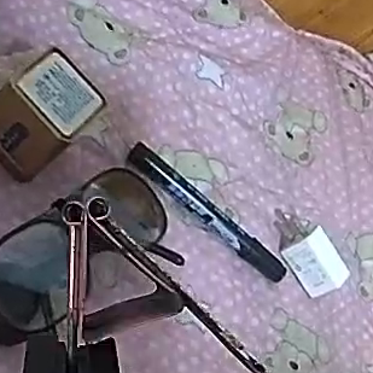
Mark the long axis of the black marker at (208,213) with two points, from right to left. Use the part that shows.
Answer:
(284,279) and (131,147)
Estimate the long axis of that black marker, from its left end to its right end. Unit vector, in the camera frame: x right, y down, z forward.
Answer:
(0.72, 0.62, 0.31)
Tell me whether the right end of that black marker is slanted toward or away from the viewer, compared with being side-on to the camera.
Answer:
away
